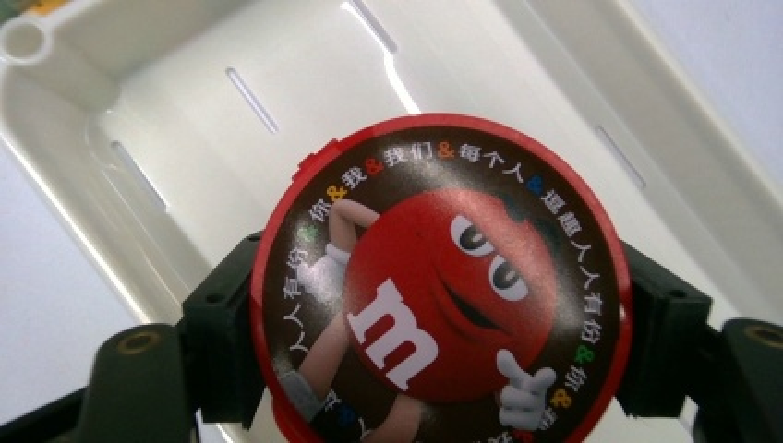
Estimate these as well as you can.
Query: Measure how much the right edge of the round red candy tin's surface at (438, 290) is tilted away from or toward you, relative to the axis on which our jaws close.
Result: Toward by 2 deg.
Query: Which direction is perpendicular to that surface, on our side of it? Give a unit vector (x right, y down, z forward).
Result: (-0.03, -0.09, -1.00)
